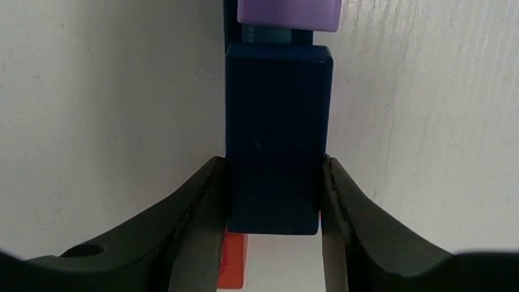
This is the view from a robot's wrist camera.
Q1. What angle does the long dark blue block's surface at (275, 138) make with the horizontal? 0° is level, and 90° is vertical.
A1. 4 deg

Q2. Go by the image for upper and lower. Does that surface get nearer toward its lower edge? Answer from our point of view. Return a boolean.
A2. False

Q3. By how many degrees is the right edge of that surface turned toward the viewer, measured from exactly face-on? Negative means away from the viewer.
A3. 4

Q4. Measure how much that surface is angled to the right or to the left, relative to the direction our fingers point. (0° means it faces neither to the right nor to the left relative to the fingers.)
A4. 2 deg to the left

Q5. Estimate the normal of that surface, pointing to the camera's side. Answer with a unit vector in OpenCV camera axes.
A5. x=-0.10, y=0.45, z=-0.89

